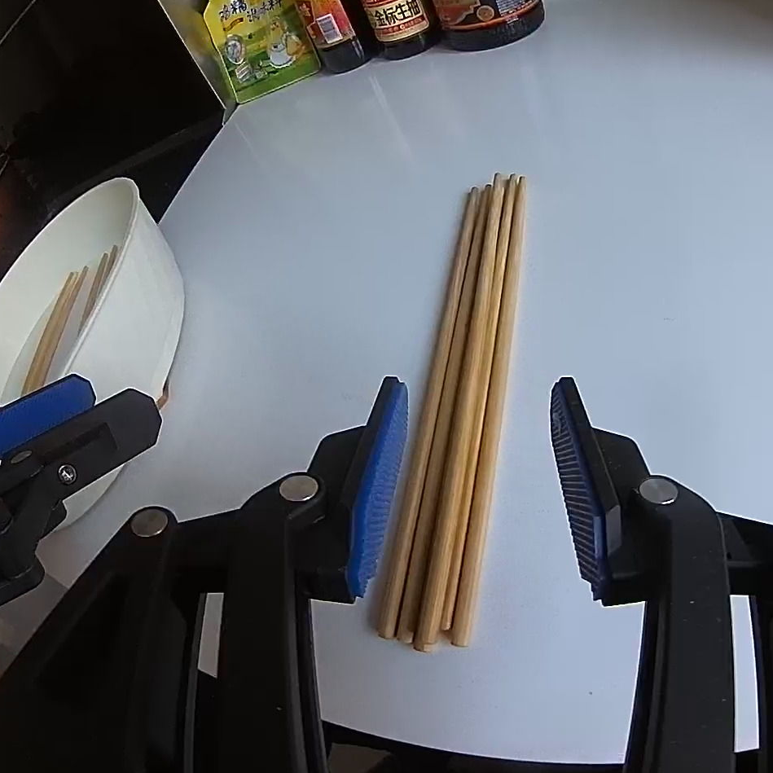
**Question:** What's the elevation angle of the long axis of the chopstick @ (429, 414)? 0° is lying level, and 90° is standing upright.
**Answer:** 0 degrees

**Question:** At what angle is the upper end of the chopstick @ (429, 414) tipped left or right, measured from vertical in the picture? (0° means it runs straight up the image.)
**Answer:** 11 degrees right

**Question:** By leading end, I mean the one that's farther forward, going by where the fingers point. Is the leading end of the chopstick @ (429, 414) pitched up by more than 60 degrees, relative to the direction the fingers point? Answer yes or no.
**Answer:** no

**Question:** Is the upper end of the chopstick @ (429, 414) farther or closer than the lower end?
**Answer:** farther

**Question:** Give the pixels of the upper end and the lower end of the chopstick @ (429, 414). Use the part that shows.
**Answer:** (476, 188) and (386, 638)

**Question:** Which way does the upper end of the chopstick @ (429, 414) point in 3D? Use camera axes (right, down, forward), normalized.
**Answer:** (0.23, -0.89, 0.39)

